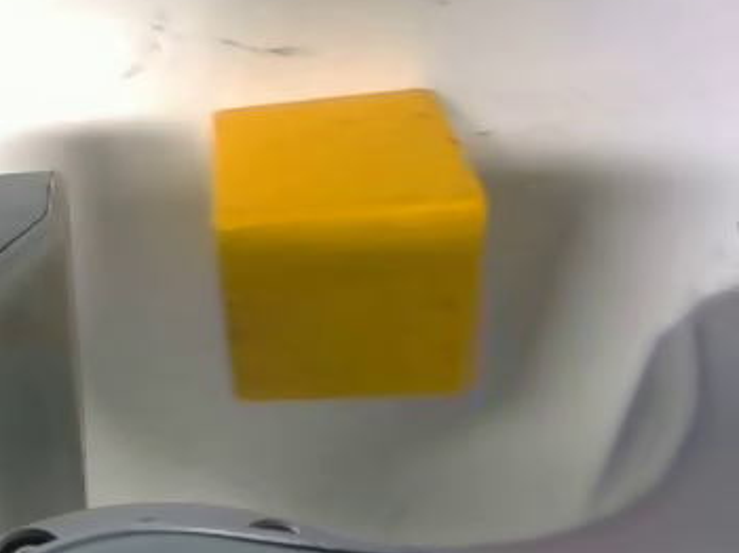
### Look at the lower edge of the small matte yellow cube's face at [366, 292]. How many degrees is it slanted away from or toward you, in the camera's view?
Away from me by 33°

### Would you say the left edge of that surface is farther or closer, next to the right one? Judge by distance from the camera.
Closer

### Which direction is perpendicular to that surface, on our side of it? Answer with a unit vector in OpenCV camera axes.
x=0.17, y=0.52, z=-0.84

